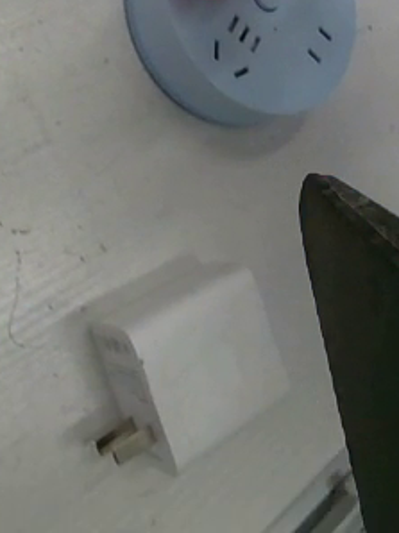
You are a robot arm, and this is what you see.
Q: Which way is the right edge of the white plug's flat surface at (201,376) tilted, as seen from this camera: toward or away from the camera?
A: Away
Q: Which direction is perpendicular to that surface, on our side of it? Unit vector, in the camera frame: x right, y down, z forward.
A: (0.58, 0.01, -0.81)
